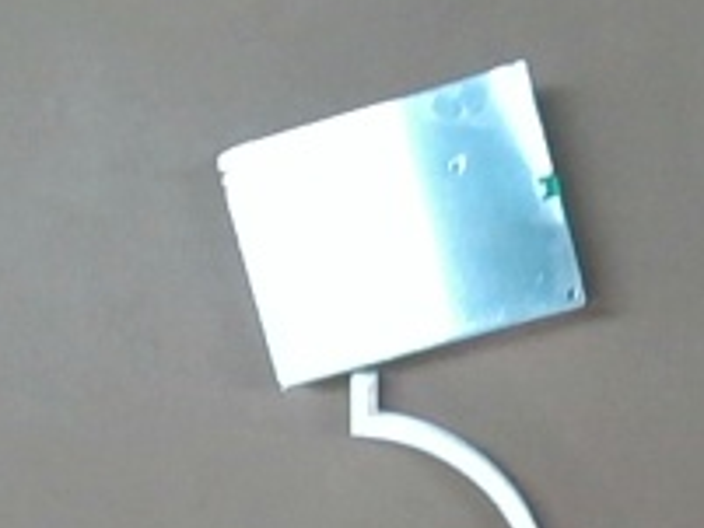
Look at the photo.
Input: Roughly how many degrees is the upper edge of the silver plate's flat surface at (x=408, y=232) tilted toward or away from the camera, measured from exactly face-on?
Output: away from the camera by 3 deg
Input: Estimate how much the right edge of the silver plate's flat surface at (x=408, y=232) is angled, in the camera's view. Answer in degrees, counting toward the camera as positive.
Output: 5
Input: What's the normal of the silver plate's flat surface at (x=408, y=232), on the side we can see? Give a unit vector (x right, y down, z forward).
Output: (-0.13, -0.03, -0.99)
